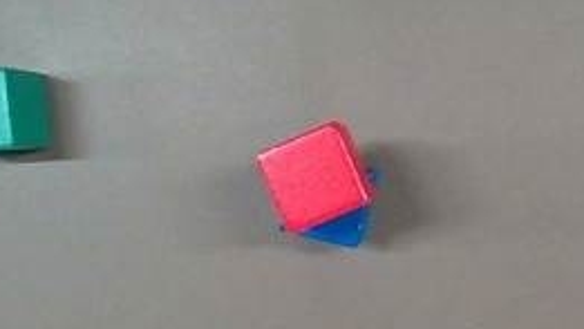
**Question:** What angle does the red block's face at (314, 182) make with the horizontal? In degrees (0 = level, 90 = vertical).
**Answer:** 5 degrees

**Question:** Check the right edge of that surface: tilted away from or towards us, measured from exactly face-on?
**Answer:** towards

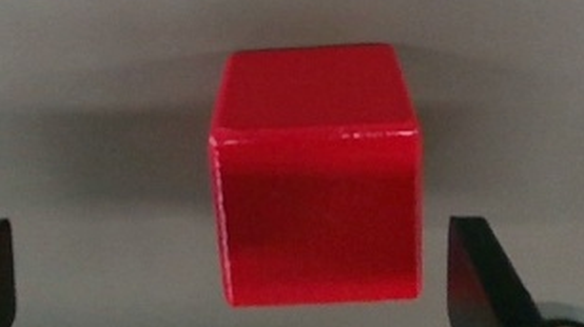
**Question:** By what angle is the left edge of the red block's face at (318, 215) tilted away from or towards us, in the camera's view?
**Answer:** 3 degrees towards

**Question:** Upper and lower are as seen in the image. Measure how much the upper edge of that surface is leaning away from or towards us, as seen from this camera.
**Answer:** 34 degrees towards

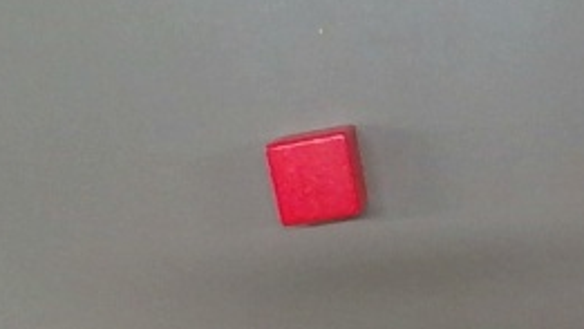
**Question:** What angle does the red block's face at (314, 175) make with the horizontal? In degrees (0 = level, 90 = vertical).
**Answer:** 2 degrees

